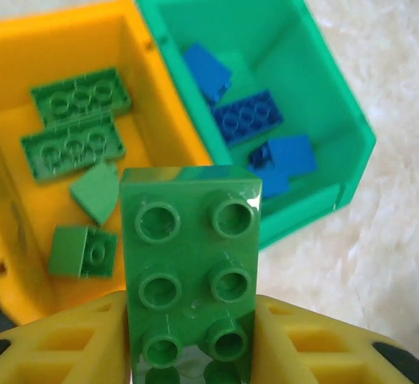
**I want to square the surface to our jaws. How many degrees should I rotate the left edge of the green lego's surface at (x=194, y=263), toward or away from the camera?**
turn it away from the camera by 6°

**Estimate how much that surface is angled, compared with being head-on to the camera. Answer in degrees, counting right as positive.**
7

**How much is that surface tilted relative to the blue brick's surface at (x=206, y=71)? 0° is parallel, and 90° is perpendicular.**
26°

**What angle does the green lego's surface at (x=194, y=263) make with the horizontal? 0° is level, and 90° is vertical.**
26°

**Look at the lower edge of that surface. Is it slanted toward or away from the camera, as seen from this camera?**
away

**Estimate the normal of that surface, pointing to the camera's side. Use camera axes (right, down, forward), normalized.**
x=0.16, y=0.22, z=-0.96

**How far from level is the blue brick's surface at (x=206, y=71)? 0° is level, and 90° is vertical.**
2°

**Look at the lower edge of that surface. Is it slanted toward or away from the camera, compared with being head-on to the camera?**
toward

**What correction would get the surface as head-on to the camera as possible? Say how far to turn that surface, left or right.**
turn it left by 23°

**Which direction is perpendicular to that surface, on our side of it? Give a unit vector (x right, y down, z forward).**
x=0.35, y=-0.18, z=-0.92

